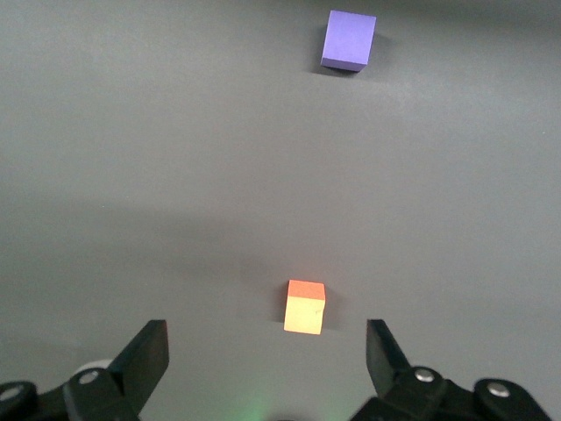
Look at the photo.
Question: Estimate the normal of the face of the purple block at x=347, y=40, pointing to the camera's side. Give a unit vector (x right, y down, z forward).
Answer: (-0.09, 0.19, -0.98)

